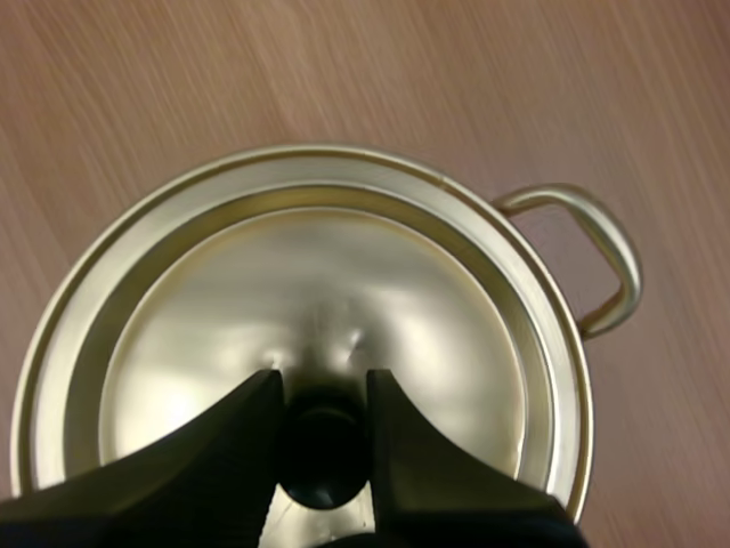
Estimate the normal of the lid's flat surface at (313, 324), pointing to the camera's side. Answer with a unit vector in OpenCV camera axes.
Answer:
x=0.04, y=-0.03, z=-1.00
